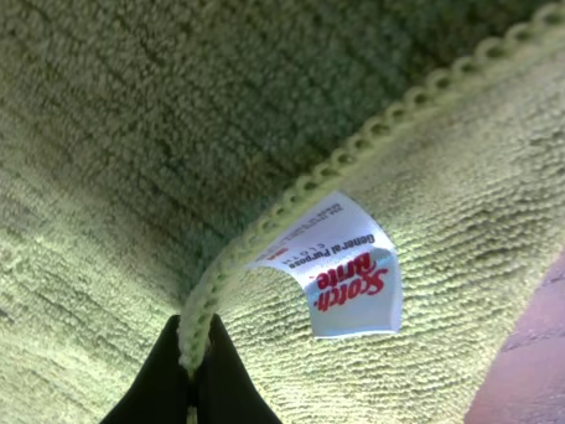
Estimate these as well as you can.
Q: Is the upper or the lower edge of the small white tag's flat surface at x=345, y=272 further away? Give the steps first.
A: Normal (right, down, forward): x=-0.02, y=0.55, z=-0.84
Result: lower
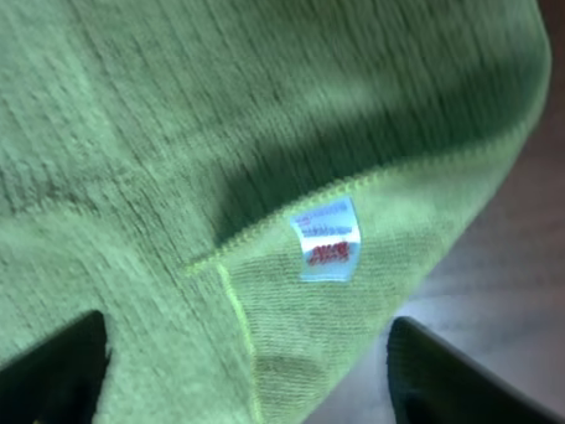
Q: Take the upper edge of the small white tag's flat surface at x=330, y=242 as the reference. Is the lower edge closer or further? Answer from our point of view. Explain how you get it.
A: Normal (right, down, forward): x=-0.22, y=0.43, z=-0.87
Result: further
